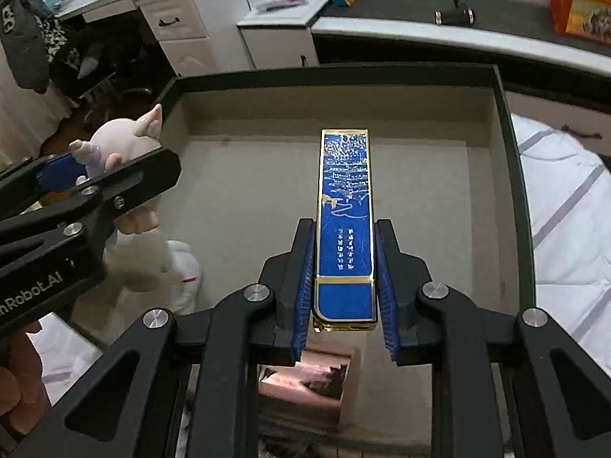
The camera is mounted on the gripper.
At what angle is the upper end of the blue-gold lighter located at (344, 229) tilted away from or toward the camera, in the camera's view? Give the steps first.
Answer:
Ends: upper (343, 129); lower (344, 329)
Axis, lower to upper (right, down, forward): (0.07, -0.86, 0.50)
Result: 34 deg away
